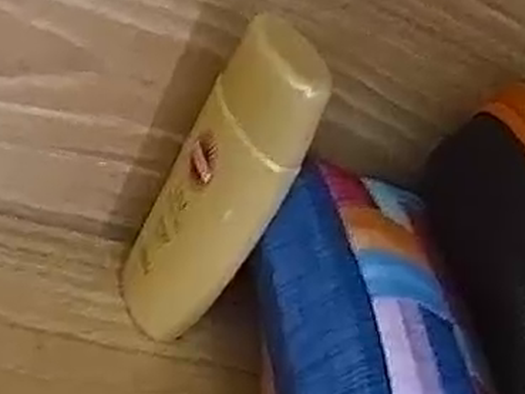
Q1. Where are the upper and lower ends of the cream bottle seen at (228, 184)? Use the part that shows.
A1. (299, 29) and (145, 332)

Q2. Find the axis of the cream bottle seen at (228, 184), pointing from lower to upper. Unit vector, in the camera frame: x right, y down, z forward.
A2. (0.46, -0.75, -0.48)

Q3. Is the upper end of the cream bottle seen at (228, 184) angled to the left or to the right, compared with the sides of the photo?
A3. to the right

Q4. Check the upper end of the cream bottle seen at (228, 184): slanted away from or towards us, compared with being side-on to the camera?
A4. towards us

